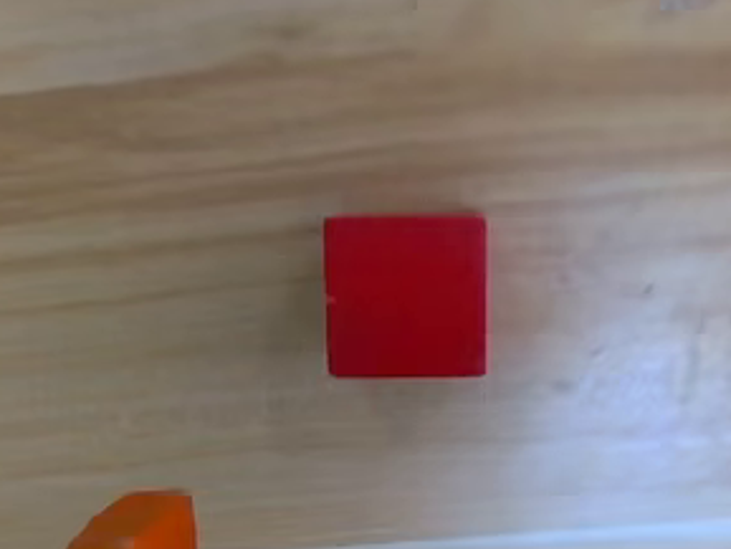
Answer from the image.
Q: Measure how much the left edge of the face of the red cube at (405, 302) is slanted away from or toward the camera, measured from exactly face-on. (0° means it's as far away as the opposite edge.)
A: 3 deg away
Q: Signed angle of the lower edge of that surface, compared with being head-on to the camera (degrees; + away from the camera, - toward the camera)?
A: 4
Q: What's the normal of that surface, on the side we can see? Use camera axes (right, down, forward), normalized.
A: [-0.08, 0.05, -1.00]
